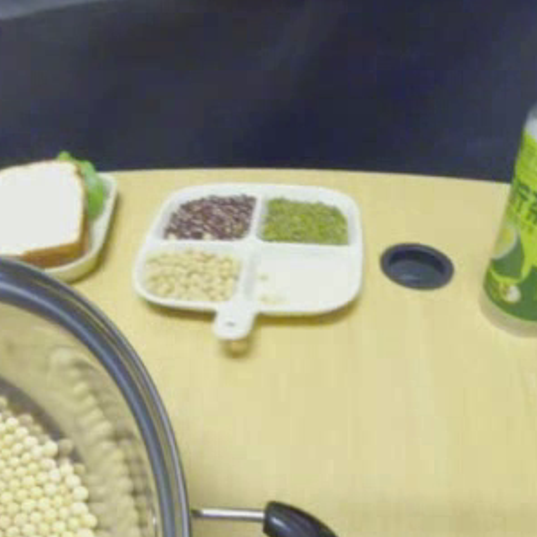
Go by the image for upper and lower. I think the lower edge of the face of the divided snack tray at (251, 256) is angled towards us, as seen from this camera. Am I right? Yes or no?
Yes

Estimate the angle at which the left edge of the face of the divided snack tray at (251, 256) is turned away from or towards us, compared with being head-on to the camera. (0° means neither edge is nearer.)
Away by 6°

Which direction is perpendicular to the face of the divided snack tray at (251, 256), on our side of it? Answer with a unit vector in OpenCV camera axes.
[-0.04, -0.75, -0.66]

